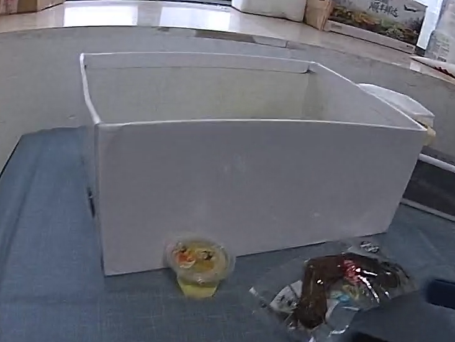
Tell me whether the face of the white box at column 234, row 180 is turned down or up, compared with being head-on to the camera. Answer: down
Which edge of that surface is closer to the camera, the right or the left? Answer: the left edge
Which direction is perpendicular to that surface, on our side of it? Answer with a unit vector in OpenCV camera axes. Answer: x=0.37, y=0.50, z=-0.79
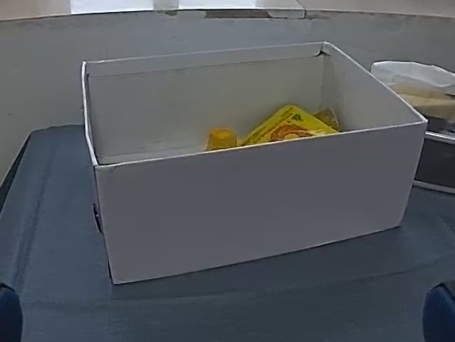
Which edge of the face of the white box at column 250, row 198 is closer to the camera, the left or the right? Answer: the left edge
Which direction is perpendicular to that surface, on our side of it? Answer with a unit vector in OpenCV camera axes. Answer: x=0.29, y=0.55, z=-0.78
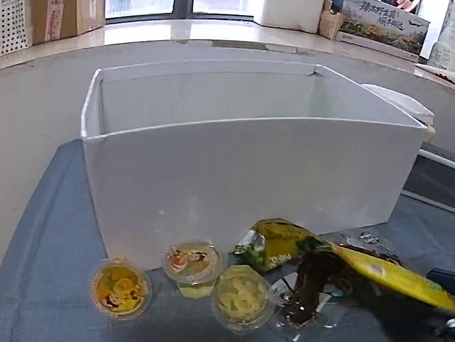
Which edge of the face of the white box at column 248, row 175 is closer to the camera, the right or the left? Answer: the left edge
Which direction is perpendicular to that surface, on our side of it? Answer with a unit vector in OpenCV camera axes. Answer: x=0.31, y=0.51, z=-0.81
